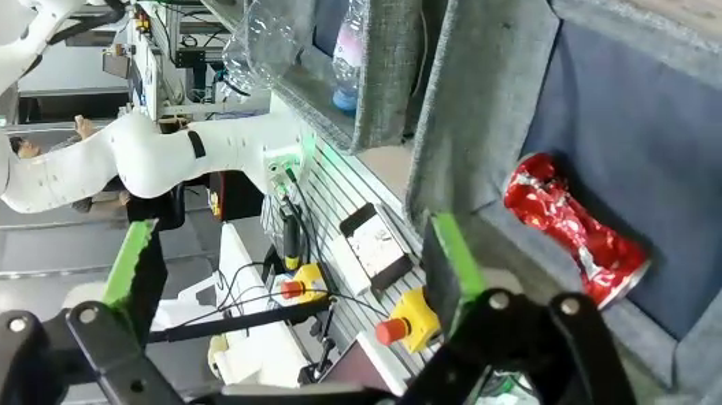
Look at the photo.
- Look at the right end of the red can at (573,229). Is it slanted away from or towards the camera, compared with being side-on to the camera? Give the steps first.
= Ends: right (632,289); left (512,170)
Axis, left to right (right, down, forward): (0.47, 0.66, -0.58)
Result: Towards
